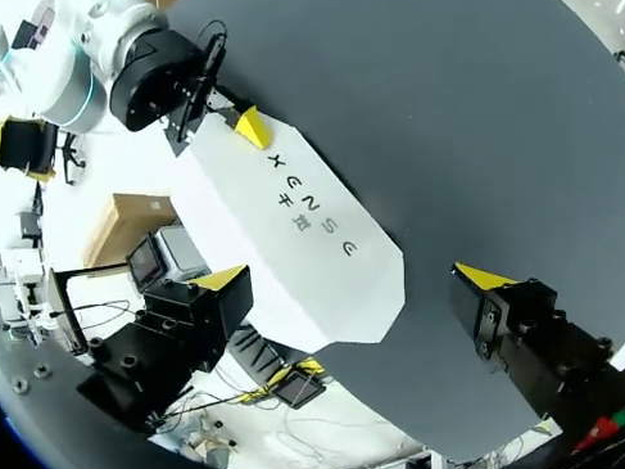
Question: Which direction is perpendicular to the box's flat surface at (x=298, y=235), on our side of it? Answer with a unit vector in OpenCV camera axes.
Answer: [0.52, -0.49, -0.70]

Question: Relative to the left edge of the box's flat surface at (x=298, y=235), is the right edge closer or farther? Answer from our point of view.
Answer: Farther.

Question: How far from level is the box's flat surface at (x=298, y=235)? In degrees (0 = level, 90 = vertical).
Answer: 64°.

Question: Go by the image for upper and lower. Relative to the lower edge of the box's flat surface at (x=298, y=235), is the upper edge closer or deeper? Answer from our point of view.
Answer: Deeper.

